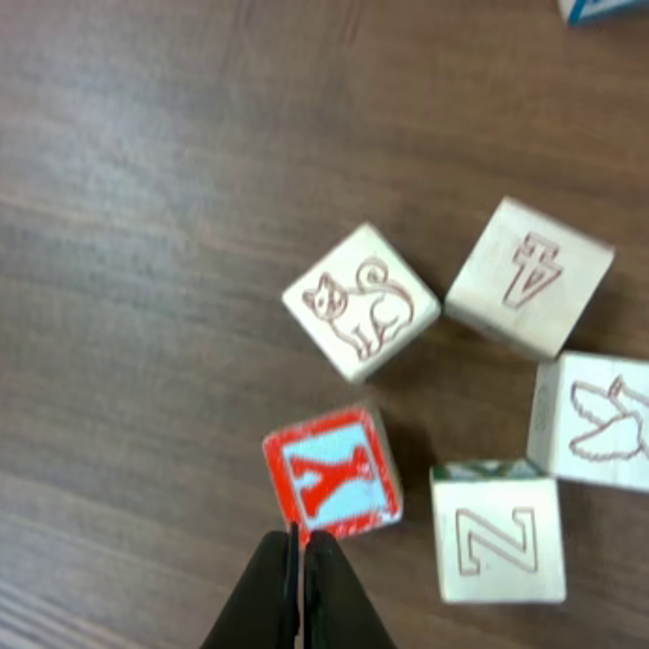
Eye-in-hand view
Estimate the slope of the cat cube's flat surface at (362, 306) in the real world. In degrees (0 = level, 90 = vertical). 1 deg
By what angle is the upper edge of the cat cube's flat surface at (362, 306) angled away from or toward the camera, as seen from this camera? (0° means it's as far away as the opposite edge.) 5 deg away
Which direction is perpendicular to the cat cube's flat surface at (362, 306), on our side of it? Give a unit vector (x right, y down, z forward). x=-0.14, y=-0.06, z=-0.99
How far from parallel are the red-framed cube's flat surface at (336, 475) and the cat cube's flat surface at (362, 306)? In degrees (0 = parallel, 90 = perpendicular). 2 deg
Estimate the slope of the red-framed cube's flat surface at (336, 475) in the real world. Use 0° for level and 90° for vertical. 2 deg
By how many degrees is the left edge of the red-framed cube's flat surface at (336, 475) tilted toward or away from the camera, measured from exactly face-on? 9 deg away
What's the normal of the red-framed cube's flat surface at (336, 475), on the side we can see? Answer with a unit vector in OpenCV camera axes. x=-0.17, y=-0.04, z=-0.98
